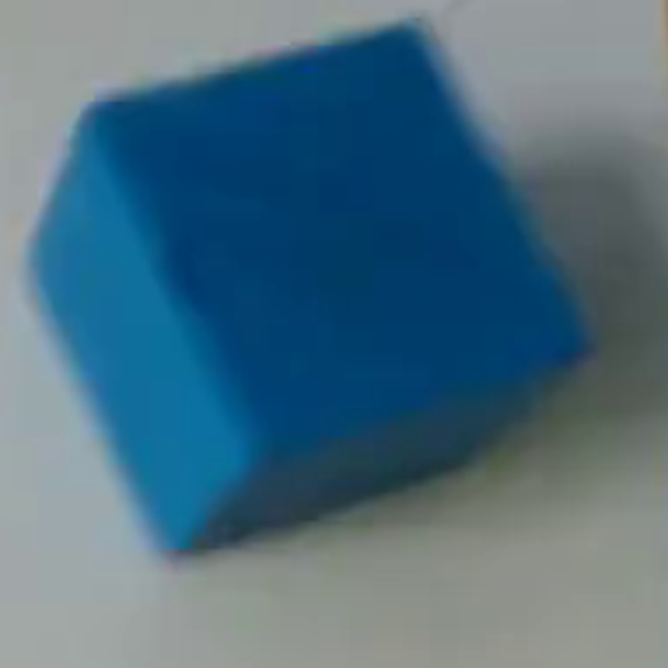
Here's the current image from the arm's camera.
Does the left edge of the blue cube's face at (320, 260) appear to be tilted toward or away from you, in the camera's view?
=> Toward
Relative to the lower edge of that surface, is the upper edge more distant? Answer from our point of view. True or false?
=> True
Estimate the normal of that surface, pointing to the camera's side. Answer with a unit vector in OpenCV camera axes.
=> [0.29, -0.45, -0.85]
